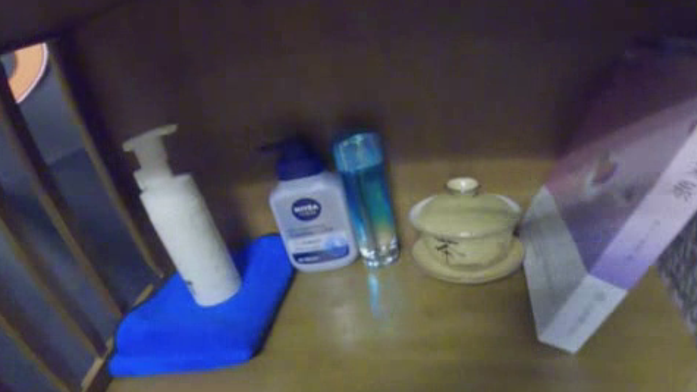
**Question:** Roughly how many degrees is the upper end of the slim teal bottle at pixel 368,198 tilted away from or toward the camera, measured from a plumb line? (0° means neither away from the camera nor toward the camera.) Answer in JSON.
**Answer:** {"direction": "toward", "degrees": 7}

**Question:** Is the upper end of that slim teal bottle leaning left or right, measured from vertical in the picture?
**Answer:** Left

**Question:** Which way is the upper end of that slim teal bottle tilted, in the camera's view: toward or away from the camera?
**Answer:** Toward

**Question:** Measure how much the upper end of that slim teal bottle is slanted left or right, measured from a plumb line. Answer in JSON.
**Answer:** {"direction": "none", "degrees": 0}

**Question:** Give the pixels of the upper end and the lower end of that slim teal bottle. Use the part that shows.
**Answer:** 352,131 and 383,266

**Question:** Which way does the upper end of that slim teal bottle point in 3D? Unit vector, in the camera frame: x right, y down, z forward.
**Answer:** [-0.19, -0.84, -0.51]

